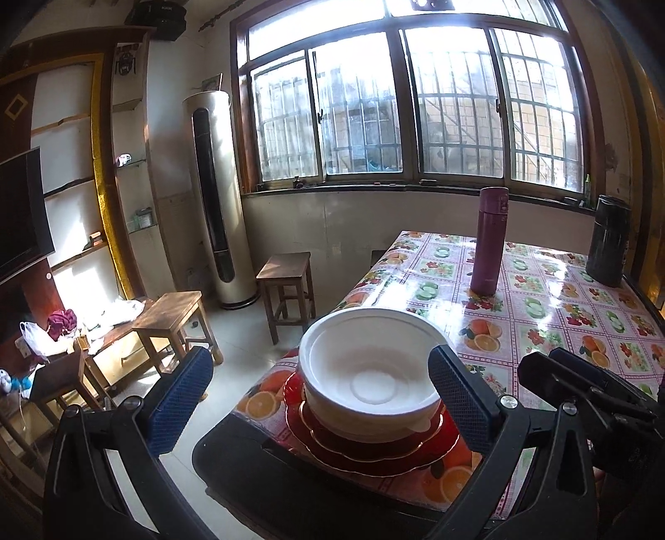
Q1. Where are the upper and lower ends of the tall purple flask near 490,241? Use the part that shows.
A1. 494,185 and 481,296

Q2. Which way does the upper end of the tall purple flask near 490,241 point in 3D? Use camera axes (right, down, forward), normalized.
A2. [-0.09, -0.90, -0.42]

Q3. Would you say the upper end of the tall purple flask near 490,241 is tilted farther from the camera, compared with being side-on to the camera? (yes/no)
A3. No

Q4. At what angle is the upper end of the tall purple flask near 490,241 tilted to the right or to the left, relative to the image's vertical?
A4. Right by 7°

